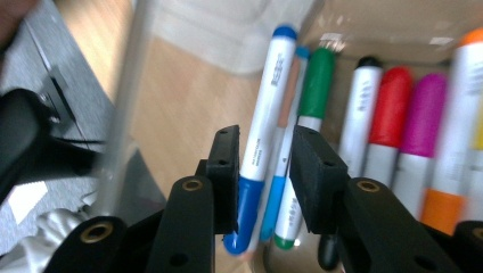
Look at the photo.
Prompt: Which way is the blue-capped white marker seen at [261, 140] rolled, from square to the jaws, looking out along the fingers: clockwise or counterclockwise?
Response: Clockwise

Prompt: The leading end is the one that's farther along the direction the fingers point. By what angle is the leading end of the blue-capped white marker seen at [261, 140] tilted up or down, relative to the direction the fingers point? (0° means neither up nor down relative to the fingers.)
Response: 75° up

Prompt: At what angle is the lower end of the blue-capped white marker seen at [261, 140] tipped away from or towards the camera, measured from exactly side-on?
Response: 4° away

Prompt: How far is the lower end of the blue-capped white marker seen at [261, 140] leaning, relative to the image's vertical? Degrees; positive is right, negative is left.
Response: -12

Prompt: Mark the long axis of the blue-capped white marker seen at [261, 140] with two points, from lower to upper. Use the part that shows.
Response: [237, 255] and [285, 25]

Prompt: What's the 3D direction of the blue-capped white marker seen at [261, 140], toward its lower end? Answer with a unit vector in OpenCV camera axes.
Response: x=-0.20, y=0.98, z=0.05

